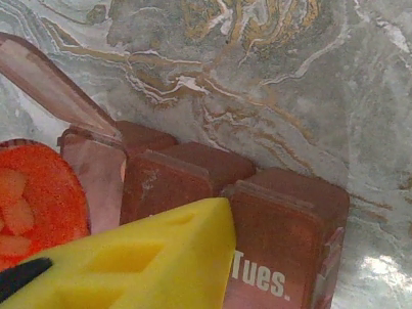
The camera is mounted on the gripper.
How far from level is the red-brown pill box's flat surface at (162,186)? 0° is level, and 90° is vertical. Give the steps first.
Normal (right, down, forward): x=-0.55, y=0.24, z=-0.80
Up: x=-0.60, y=0.21, z=-0.77
Result: 4 deg
